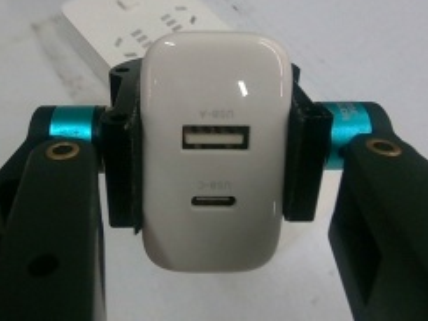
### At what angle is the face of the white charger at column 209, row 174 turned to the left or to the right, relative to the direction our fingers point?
1° to the left

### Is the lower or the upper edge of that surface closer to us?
the upper edge

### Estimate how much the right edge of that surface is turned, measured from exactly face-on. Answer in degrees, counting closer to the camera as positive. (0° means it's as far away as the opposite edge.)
-5

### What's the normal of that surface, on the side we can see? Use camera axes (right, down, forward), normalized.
x=0.09, y=0.30, z=-0.95

